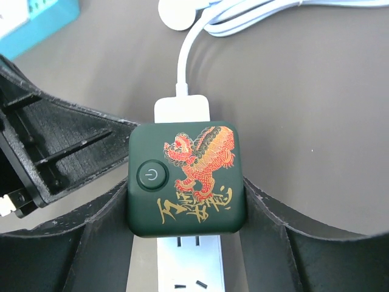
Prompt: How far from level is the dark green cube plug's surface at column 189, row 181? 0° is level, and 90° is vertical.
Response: 20 degrees.

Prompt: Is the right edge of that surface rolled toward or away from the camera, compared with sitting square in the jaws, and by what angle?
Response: Toward by 1 degree.

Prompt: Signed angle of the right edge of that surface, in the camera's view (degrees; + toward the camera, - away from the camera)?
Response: 1

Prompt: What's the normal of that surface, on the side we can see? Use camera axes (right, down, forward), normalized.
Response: [0.00, -0.25, -0.97]

